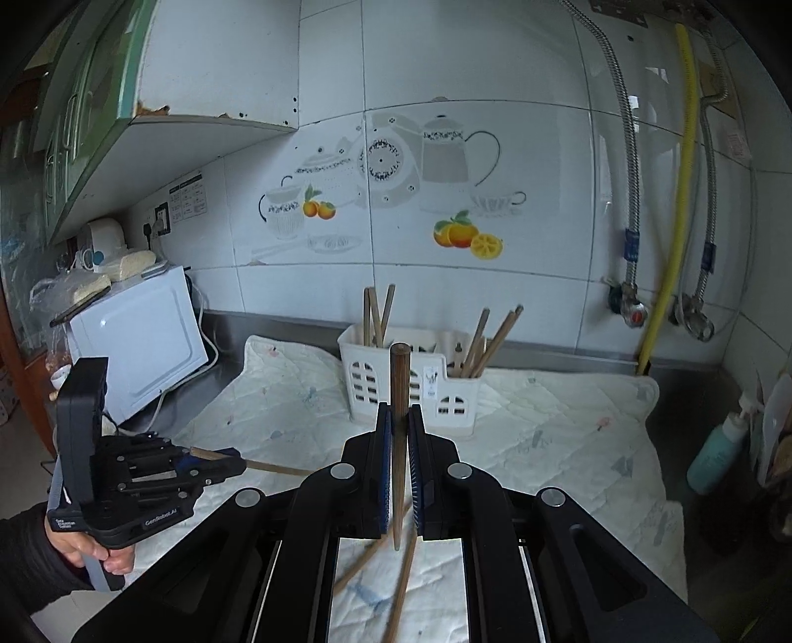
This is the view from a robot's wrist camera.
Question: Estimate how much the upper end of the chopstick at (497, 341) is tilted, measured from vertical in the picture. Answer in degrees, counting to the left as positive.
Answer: -33

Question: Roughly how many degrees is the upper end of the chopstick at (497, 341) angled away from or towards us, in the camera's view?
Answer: 48° towards us.

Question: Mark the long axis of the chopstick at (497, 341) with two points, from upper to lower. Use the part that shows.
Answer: (520, 304) and (472, 377)

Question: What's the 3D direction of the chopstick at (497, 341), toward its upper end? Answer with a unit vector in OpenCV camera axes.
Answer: x=0.12, y=-0.62, z=-0.78

